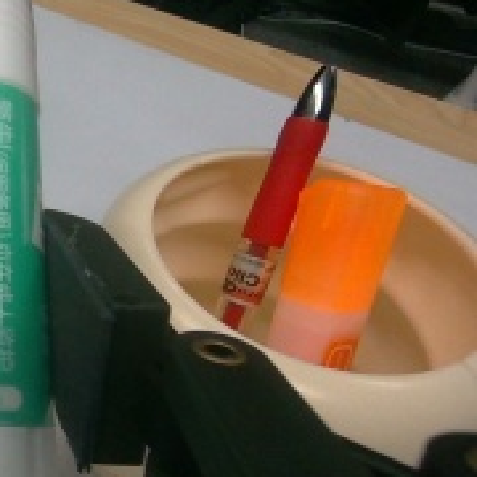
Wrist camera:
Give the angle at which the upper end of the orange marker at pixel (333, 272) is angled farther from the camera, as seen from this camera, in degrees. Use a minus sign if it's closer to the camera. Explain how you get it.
Ends: upper (361, 182); lower (305, 359)
Axis, lower to upper (right, down, forward): x=0.24, y=-0.97, z=-0.06
Result: -5
